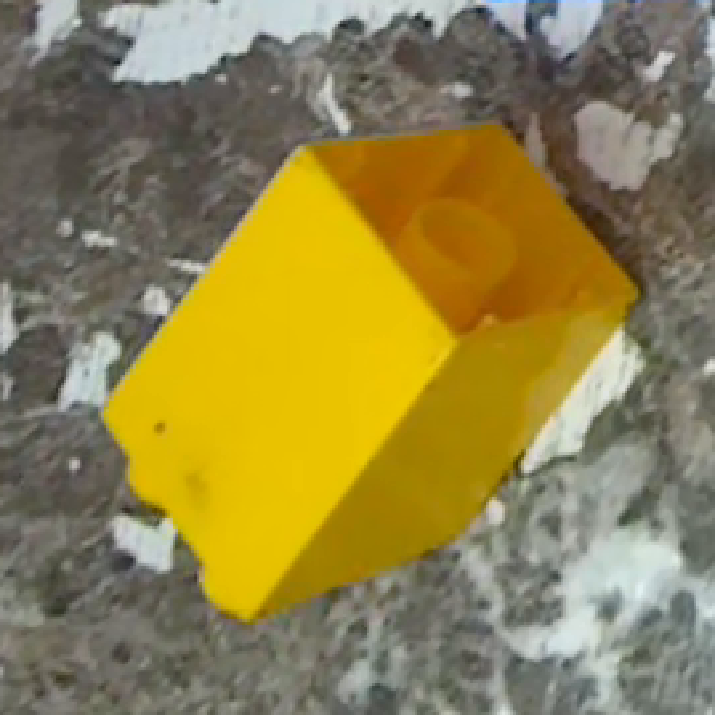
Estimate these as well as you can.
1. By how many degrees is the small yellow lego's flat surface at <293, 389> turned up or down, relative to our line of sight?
10° down
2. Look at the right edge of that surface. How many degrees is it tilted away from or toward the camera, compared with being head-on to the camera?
45° toward
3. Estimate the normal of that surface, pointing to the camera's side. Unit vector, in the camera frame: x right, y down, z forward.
[-0.69, 0.12, -0.72]
